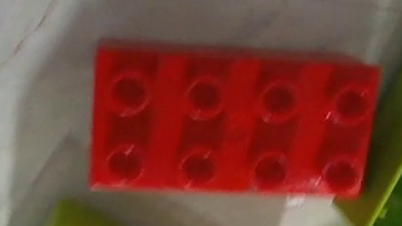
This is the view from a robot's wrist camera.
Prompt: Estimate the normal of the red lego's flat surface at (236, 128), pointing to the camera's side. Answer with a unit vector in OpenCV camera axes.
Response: x=0.15, y=0.20, z=-0.97

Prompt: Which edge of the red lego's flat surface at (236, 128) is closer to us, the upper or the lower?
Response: The upper edge.

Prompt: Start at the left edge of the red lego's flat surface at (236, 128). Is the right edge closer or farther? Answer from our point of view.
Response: Farther.

